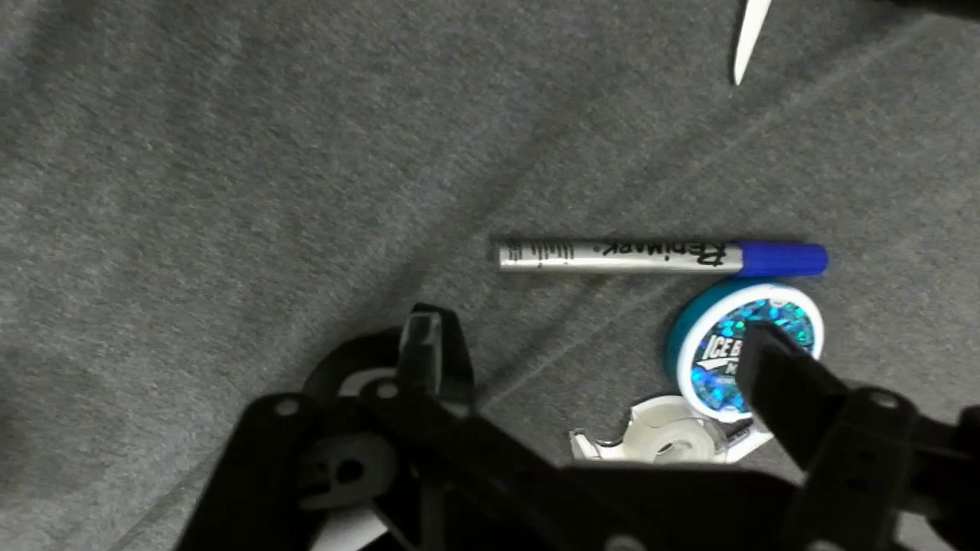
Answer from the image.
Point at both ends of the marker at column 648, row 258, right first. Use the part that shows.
column 828, row 261 and column 495, row 255

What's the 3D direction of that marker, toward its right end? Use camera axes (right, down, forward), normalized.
[0.99, 0.01, 0.15]

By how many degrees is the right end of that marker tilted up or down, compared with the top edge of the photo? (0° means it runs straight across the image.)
down by 1 deg

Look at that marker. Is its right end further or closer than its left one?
further

